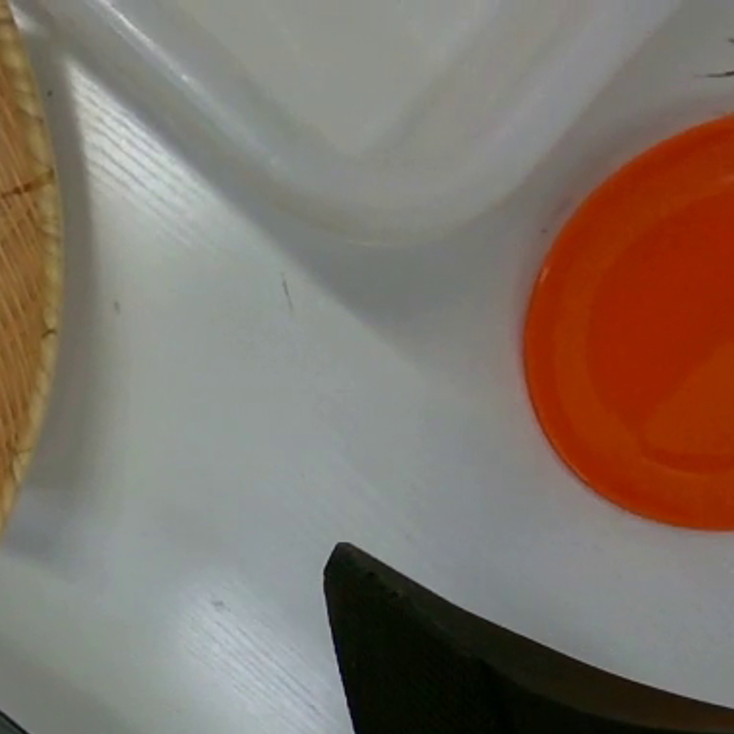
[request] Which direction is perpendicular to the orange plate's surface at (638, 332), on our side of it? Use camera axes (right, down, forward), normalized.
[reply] [0.13, 0.10, -0.99]
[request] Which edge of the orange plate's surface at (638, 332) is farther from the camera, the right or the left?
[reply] the right edge
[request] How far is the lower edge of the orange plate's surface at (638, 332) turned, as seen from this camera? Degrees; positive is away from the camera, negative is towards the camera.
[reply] 5
